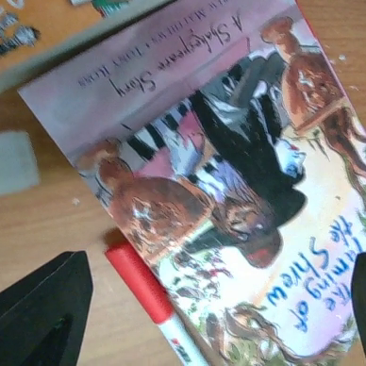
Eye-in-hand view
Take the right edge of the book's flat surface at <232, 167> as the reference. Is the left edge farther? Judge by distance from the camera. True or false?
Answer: false
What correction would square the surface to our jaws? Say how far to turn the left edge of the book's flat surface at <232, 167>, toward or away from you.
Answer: turn it 25° away from me
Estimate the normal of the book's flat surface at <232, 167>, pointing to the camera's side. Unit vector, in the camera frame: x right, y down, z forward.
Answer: x=0.33, y=0.12, z=-0.94
